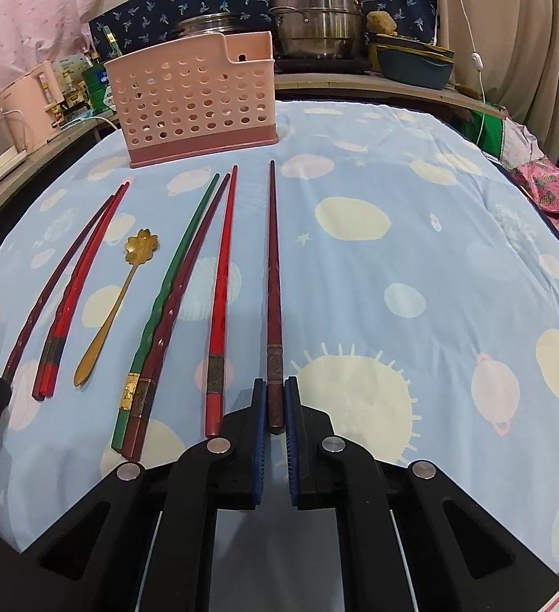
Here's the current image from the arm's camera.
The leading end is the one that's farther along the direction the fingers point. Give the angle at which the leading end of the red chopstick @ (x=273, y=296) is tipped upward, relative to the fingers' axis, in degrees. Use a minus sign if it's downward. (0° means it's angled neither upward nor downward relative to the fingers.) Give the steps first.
Ends: upper (x=272, y=160); lower (x=275, y=433)
Axis, lower to upper (right, down, forward): [-0.02, -0.79, 0.62]
Fingers: [-0.01, -0.22, 0.98]
Result: 39
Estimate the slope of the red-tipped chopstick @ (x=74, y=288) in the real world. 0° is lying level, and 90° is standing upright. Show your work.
Ends: lower (x=41, y=401); upper (x=127, y=182)
Axis, upper to lower (right, down, forward): [0.11, 0.78, -0.61]
Up: [-0.07, -0.60, -0.80]
Result: 1 degree
